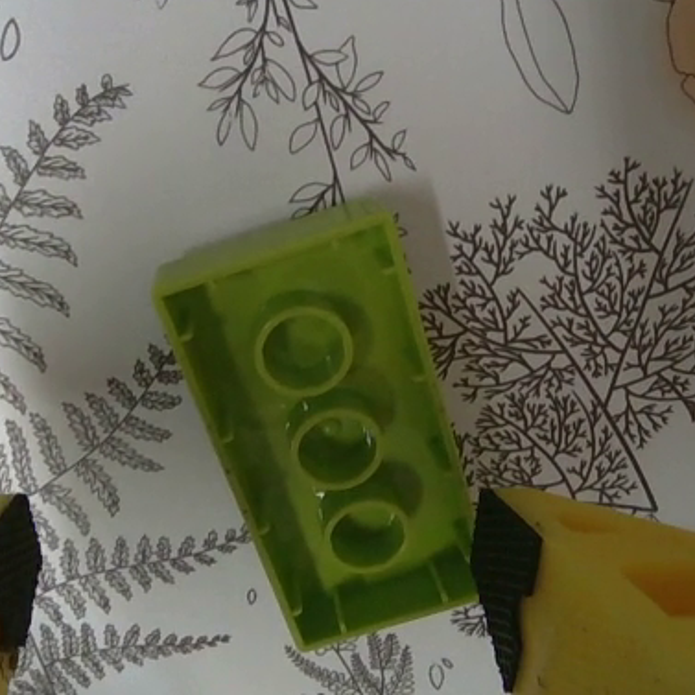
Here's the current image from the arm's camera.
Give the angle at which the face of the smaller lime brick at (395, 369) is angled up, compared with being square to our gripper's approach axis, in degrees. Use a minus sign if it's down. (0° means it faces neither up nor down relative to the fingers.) 8
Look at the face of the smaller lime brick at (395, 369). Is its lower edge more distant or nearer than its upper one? More distant
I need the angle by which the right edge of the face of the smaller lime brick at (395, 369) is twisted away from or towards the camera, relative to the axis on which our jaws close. 2 degrees away
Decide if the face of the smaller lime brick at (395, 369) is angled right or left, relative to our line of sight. Right
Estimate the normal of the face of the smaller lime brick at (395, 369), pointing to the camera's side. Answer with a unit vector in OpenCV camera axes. [0.17, 0.42, -0.89]
